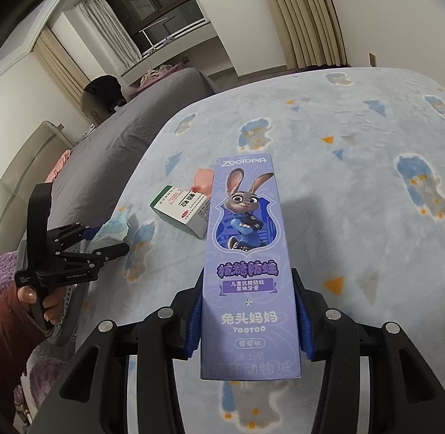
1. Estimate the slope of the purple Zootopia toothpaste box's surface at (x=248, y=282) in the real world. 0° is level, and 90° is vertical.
15°
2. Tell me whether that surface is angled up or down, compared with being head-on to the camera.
up
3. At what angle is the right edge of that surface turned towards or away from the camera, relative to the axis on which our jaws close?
5° towards
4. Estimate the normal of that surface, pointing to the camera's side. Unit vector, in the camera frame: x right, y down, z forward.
(-0.19, -0.59, -0.78)
